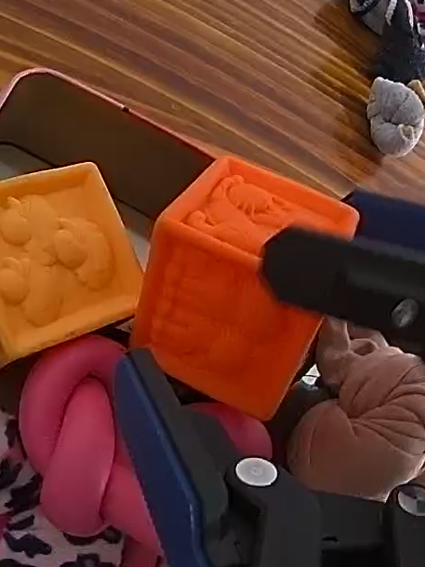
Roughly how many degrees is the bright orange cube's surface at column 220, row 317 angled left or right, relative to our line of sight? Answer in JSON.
{"direction": "left", "degrees": 6}
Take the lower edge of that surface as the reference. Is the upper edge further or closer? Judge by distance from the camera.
closer
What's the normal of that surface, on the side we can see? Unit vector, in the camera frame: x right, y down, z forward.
x=-0.11, y=0.45, z=-0.89
